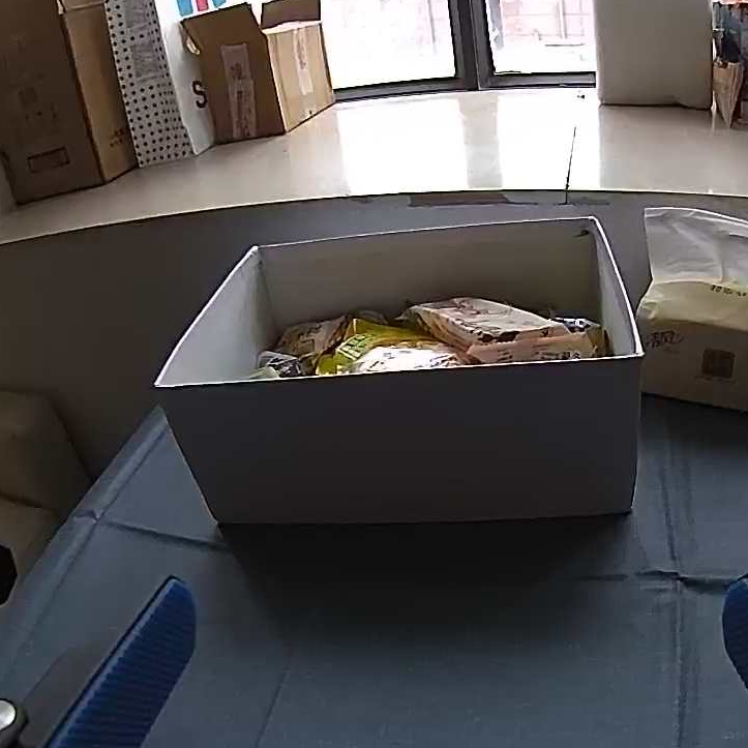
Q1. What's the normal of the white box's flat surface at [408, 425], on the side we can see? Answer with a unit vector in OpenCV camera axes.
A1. [-0.15, 0.57, -0.81]

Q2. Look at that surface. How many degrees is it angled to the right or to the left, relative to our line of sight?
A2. To the left by 8°

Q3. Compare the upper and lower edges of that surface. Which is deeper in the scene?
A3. The lower edge

